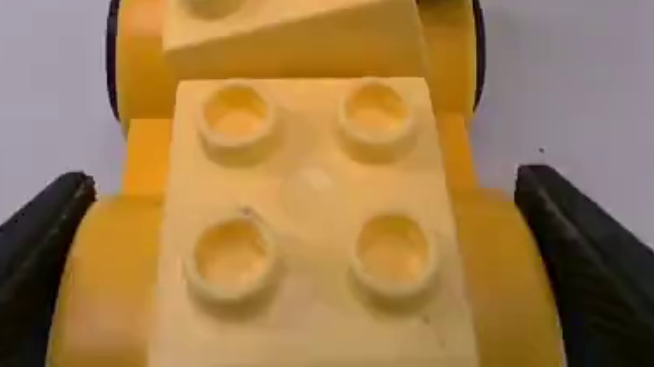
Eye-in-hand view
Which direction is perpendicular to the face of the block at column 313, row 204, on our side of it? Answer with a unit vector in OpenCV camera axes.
(-0.05, -0.46, -0.88)
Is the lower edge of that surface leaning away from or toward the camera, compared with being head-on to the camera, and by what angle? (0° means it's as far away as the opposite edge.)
26 degrees toward.
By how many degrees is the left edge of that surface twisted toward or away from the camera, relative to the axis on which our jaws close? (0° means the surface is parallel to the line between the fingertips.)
3 degrees away.
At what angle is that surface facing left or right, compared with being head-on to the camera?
4 degrees left.
